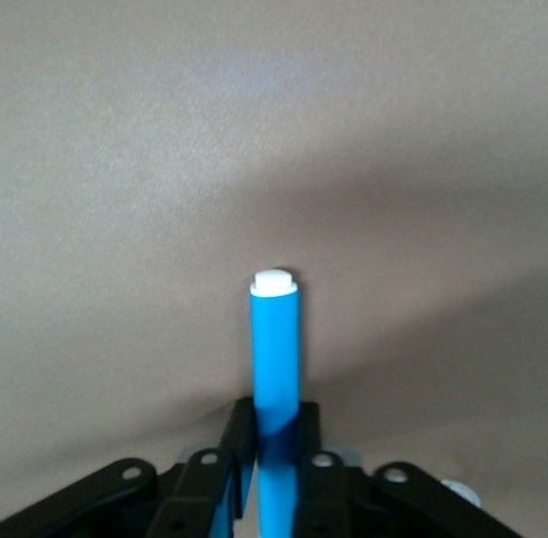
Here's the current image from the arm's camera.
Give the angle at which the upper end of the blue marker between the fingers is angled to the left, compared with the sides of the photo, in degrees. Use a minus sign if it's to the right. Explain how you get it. Ends: upper [275, 269]; lower [277, 537]
Result: 0
